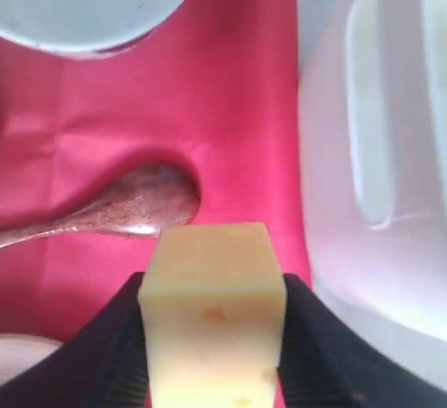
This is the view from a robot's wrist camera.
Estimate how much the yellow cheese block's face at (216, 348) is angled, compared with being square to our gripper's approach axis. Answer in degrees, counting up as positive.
-7
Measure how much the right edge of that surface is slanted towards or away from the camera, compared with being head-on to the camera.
3 deg away
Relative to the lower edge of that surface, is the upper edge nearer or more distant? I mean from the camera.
nearer
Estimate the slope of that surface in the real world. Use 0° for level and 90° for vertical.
36 deg
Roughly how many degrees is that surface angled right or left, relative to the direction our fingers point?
1 deg right
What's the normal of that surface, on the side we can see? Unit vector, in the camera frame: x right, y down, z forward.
x=0.05, y=0.50, z=-0.87
